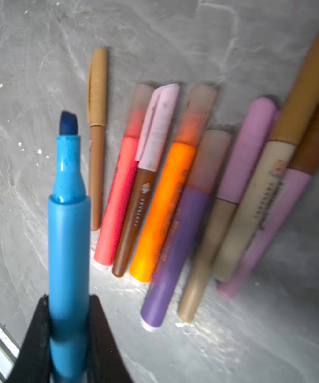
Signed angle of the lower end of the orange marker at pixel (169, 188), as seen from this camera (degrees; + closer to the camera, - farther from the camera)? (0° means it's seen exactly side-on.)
-1
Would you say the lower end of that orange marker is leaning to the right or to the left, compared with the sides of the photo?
to the left
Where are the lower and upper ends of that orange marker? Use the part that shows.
(137, 280) and (205, 84)
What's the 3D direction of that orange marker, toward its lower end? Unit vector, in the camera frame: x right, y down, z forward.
[-0.32, 0.95, 0.04]
